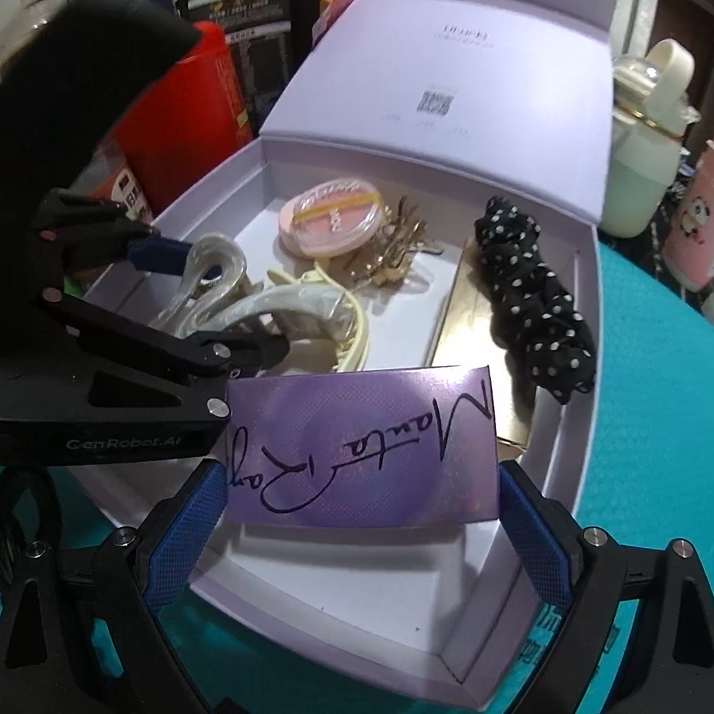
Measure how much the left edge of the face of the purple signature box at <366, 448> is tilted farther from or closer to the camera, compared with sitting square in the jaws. Farther by 4 degrees.
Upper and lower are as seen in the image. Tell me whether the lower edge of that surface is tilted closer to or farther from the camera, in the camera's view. Closer.
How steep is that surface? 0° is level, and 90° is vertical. 6 degrees.
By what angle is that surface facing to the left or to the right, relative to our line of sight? Left by 3 degrees.
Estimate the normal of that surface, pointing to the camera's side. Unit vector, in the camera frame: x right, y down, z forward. [-0.08, -0.41, -0.91]
